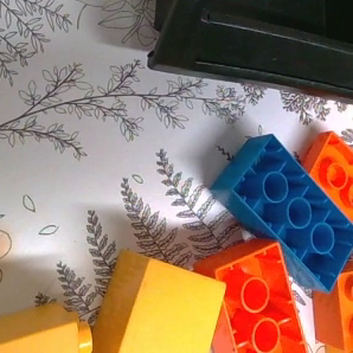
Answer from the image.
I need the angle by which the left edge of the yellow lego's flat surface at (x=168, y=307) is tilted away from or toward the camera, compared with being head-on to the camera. 23° toward the camera
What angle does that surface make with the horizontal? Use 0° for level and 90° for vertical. 1°
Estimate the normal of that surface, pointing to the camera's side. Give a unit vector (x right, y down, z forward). (0.40, -0.01, -0.92)
